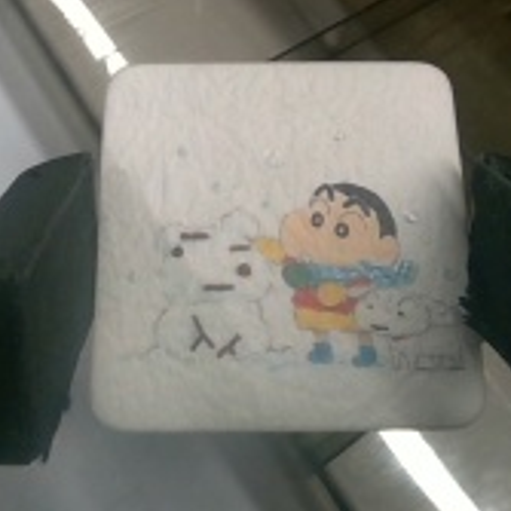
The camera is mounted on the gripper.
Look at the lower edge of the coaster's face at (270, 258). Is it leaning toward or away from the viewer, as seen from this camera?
Toward
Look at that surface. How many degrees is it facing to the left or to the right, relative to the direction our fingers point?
Left by 2 degrees
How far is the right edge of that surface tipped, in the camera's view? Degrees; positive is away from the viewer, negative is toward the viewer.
3
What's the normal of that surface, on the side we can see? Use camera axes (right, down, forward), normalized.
(0.03, -0.21, -0.98)
